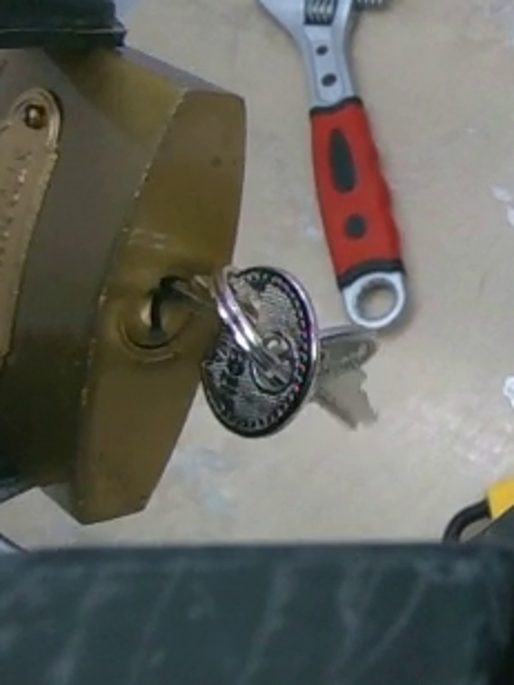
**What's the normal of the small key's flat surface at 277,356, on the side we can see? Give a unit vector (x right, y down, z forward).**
[-0.75, -0.01, -0.66]

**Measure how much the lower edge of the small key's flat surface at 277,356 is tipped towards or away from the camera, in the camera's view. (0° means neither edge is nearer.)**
0°

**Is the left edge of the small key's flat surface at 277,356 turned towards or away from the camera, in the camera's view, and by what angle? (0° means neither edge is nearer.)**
away from the camera by 47°

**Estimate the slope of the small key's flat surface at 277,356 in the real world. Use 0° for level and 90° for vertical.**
28°

